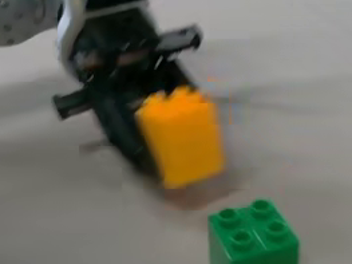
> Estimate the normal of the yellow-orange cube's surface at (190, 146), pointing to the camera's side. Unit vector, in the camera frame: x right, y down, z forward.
x=0.28, y=0.33, z=-0.90
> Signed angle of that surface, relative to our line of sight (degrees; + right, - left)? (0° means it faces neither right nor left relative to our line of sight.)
19
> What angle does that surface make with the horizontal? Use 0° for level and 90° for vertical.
81°
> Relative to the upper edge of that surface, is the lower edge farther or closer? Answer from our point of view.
farther
